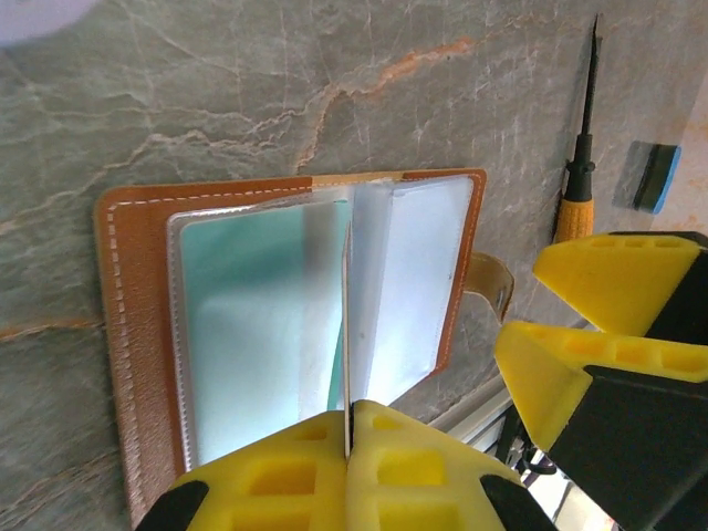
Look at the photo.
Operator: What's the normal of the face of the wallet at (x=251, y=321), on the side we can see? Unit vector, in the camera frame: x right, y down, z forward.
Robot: (0.67, 0.30, -0.68)
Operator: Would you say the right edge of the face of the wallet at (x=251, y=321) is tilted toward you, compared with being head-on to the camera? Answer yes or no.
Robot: No
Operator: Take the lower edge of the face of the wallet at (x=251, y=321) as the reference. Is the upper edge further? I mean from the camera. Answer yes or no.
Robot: No
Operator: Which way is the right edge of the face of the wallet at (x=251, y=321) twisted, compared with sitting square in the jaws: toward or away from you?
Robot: Away
